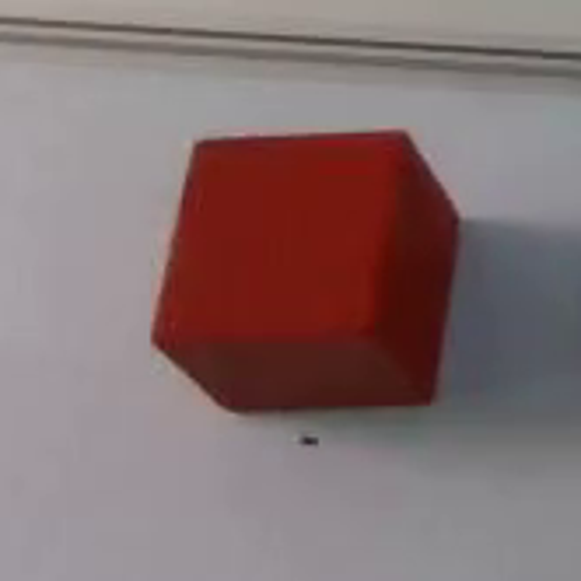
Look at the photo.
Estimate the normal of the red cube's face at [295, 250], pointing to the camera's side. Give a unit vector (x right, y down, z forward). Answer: (-0.32, -0.39, -0.87)
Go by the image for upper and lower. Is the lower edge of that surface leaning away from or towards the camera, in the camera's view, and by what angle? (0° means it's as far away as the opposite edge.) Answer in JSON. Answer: {"direction": "towards", "degrees": 25}
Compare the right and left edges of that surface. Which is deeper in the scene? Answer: Left
